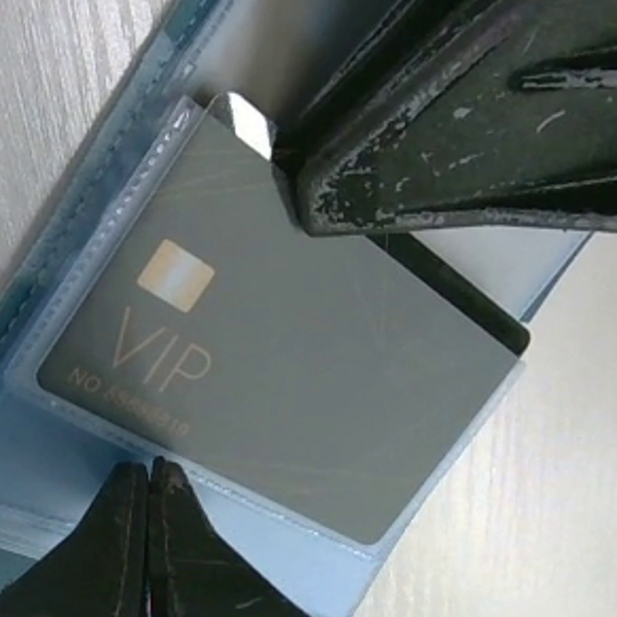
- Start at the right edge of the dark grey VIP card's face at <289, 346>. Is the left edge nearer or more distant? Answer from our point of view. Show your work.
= Normal (right, down, forward): (0.46, 0.32, -0.83)
Result: nearer
